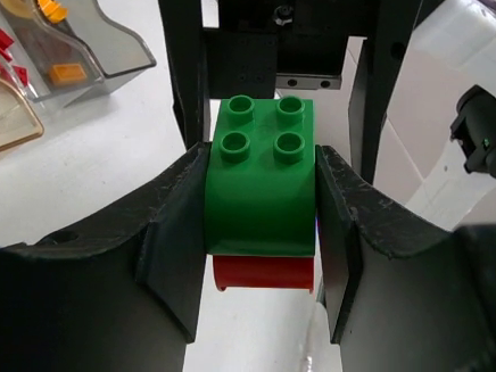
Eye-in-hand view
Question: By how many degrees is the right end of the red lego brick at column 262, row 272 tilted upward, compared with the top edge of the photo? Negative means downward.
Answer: -3

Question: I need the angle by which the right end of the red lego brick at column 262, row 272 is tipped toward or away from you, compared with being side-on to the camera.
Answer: 7 degrees toward

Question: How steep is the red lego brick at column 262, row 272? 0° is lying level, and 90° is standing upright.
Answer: 56 degrees

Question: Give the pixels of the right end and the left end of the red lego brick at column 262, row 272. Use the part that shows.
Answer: column 313, row 275 and column 212, row 270

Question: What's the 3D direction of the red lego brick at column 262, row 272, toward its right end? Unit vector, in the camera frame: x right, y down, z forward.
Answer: x=0.99, y=0.03, z=-0.17

